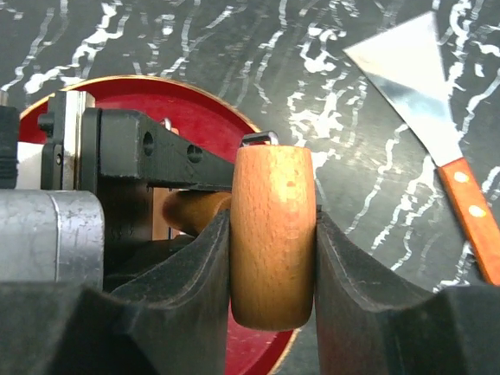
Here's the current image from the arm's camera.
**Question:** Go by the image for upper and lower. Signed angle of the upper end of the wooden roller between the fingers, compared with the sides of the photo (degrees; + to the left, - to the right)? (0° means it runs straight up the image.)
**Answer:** 0

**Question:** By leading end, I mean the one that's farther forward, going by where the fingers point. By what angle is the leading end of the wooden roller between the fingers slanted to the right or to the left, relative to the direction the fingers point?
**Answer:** right by 1°

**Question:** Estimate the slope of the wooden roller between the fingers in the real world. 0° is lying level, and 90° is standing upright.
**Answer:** 8°

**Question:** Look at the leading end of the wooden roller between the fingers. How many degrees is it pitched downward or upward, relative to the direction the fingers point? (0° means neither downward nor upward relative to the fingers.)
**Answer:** up by 32°

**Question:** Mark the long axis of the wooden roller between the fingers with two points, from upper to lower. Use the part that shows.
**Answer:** (275, 145) and (274, 330)

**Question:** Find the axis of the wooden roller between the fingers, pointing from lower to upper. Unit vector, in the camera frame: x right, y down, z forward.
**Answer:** x=0.01, y=-1.00, z=0.09

